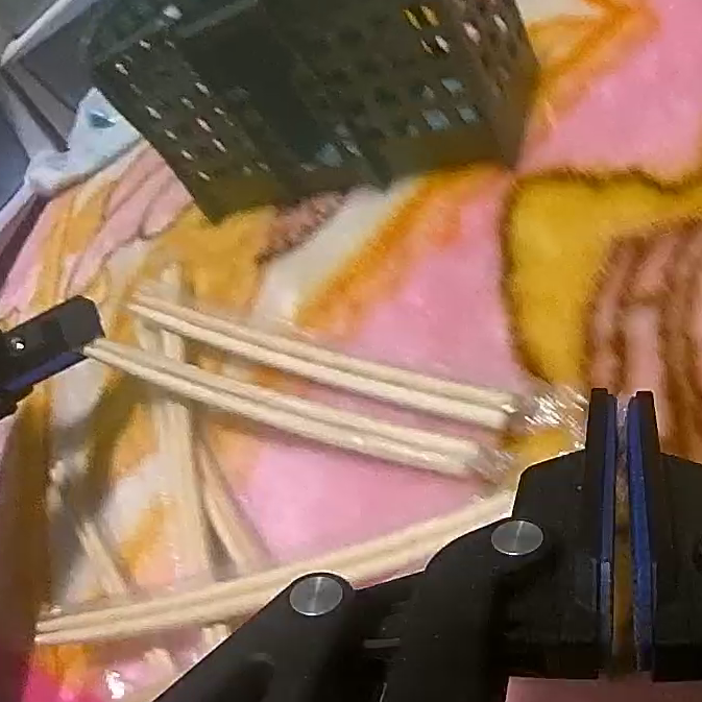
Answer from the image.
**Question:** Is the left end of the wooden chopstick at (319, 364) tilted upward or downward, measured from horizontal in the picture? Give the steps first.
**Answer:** Ends: left (129, 301); right (515, 415)
Result: up

